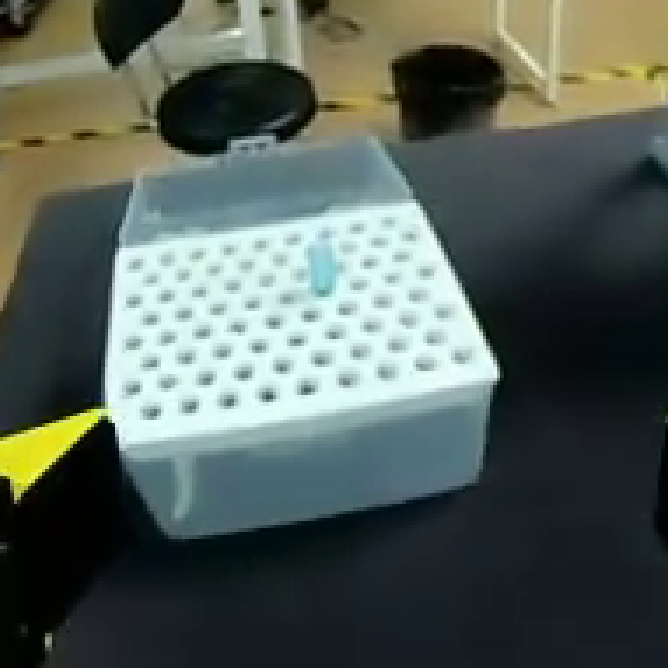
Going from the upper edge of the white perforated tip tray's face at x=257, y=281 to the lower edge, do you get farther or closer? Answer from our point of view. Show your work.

Normal (right, down, forward): x=-0.06, y=-0.70, z=-0.71
Result: Closer

